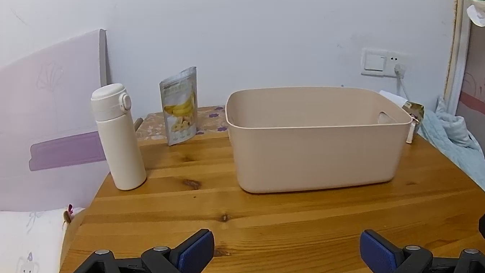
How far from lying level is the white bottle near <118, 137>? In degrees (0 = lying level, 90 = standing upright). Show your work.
Ends: upper <108, 85>; lower <132, 188>
Axis, lower to upper (right, down, forward): (-0.03, -0.90, -0.43)
Up: (-0.06, -0.90, -0.43)
Result: 88 degrees.

